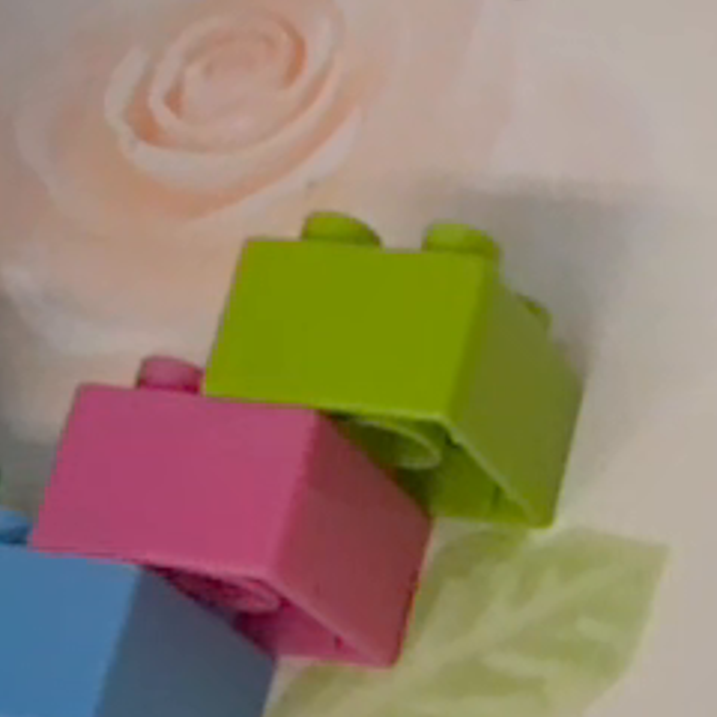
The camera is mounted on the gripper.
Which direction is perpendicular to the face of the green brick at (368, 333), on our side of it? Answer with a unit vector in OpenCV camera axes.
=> [-0.37, -0.37, -0.85]
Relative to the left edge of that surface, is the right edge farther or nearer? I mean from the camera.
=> nearer
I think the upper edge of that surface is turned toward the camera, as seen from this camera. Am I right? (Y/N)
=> N
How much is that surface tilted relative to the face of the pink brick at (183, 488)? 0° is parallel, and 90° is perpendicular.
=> 2°
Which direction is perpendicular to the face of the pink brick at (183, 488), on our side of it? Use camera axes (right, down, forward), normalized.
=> [-0.40, -0.38, -0.83]
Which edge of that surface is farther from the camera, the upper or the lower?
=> the upper edge
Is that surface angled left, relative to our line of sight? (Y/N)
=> Y
